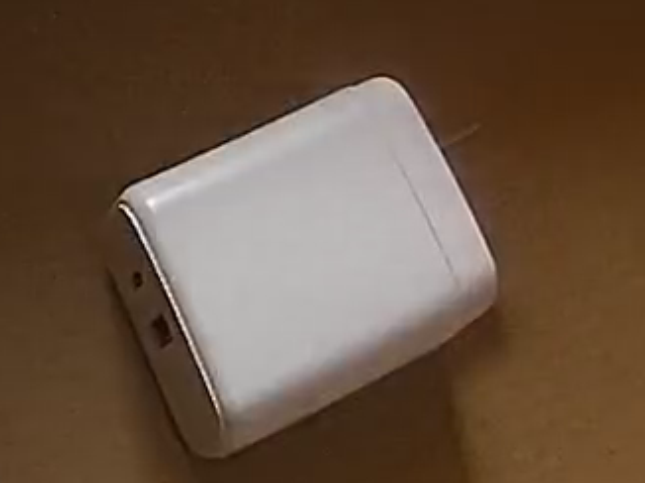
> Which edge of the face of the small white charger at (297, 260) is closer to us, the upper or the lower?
the lower edge
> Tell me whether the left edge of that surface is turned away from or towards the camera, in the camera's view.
towards the camera
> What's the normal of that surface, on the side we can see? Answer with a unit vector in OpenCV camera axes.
(0.30, -0.26, -0.92)
